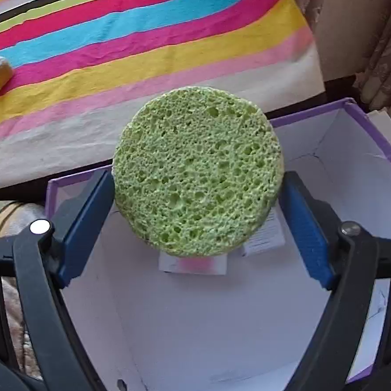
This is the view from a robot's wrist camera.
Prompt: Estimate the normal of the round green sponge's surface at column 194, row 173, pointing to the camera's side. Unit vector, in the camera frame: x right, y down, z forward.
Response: (-0.17, -0.10, -0.98)

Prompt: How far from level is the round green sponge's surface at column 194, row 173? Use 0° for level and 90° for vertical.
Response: 16°

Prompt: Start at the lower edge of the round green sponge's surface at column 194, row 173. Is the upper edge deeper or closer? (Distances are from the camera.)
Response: deeper

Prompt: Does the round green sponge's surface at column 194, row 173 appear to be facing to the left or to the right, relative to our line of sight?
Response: to the left

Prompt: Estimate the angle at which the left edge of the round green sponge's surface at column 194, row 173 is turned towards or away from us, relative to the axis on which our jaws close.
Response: away from us by 10°

